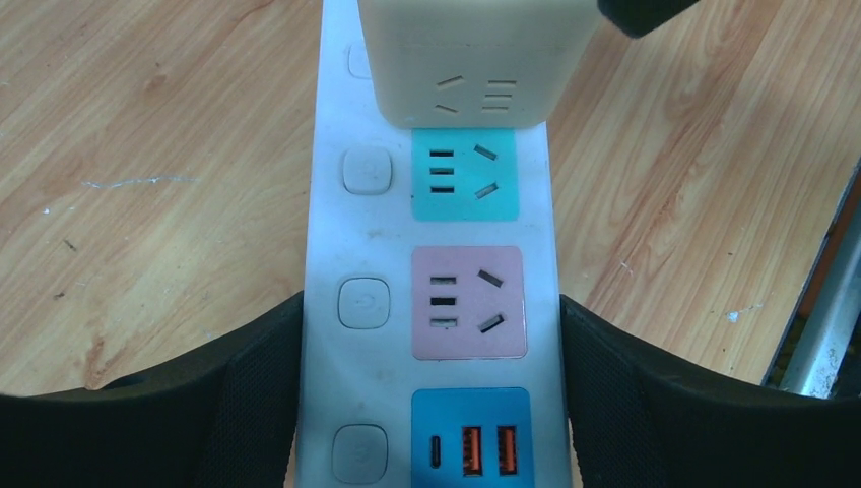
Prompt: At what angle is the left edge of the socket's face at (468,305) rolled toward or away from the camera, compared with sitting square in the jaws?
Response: 2 deg toward the camera

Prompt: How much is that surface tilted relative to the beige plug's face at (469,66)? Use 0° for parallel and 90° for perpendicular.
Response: 89 deg

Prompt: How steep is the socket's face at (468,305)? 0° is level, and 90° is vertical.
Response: 0 deg

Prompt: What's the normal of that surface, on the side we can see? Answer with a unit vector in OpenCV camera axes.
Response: [0.02, -0.24, -0.97]

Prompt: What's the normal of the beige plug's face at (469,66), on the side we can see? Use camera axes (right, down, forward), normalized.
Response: [-0.03, 0.96, -0.26]

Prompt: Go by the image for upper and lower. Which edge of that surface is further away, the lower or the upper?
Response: the lower edge

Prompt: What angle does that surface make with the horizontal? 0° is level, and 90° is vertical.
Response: 89 deg

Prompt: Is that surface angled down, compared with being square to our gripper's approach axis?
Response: yes

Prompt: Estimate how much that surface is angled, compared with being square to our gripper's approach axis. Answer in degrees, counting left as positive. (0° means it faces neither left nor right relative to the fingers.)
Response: 0

